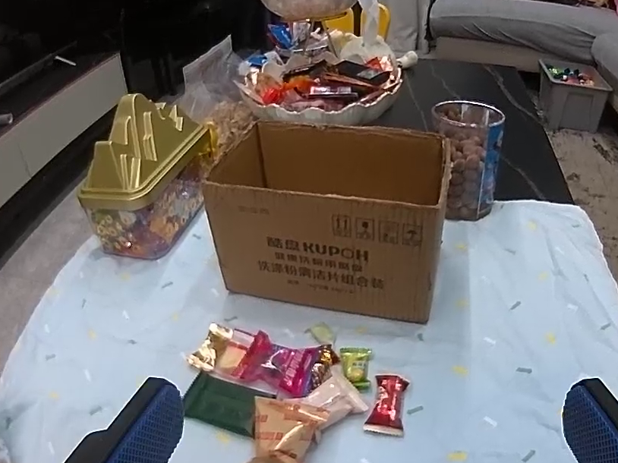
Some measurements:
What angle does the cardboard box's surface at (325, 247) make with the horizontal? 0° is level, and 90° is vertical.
89°.
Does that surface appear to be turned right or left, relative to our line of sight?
Left.
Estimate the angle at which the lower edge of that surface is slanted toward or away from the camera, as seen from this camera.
41° away from the camera.
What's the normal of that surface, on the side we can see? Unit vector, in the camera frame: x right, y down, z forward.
x=-0.31, y=0.61, z=-0.73
